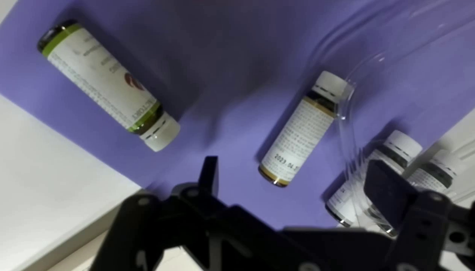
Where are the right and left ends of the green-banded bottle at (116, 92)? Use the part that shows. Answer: (170, 142) and (49, 30)
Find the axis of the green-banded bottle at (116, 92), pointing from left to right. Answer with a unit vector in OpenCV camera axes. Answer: (0.62, 0.68, 0.38)
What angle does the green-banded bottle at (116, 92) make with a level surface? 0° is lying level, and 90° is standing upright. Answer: 0 deg.
